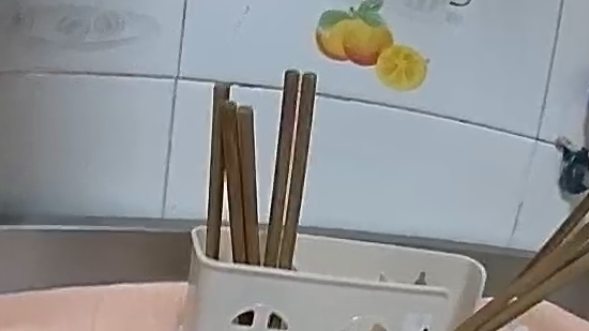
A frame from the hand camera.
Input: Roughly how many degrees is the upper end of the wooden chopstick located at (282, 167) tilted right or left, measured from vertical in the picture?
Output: right by 7°
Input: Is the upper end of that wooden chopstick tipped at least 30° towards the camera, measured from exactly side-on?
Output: no
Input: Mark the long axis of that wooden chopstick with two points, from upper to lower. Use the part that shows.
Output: (293, 69) and (270, 266)
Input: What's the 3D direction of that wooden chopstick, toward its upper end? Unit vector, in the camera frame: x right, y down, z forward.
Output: (0.13, -0.93, -0.34)
